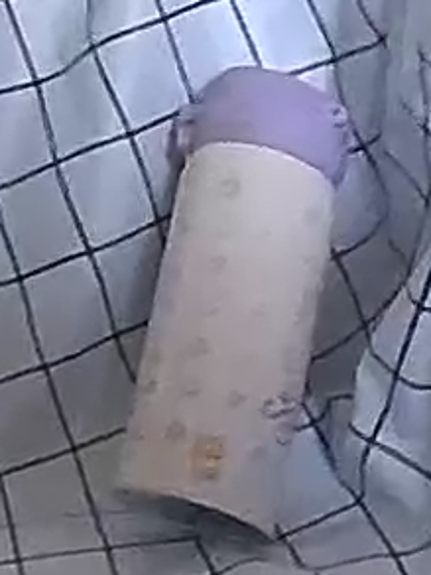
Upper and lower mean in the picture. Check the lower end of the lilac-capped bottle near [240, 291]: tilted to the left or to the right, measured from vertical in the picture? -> Left
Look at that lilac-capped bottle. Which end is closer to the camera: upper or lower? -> Lower
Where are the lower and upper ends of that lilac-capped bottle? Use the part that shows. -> [199, 512] and [274, 71]
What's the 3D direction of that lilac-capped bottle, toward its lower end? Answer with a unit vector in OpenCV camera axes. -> [-0.19, 0.91, -0.37]
